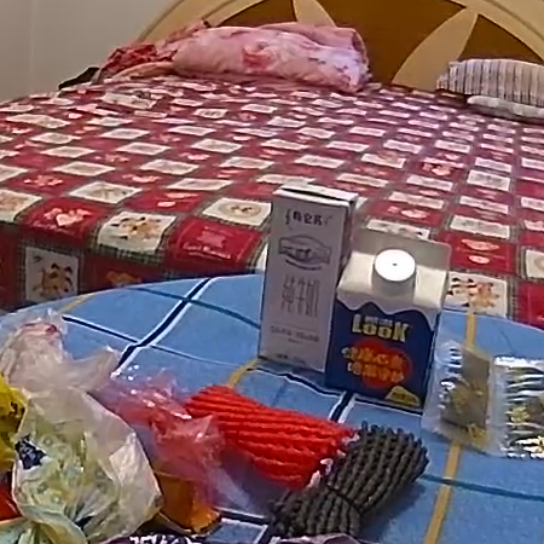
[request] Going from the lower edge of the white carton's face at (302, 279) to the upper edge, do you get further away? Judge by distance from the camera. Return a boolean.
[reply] false
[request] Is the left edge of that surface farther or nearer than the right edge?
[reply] farther
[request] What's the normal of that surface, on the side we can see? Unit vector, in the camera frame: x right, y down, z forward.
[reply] x=-0.31, y=0.29, z=-0.91
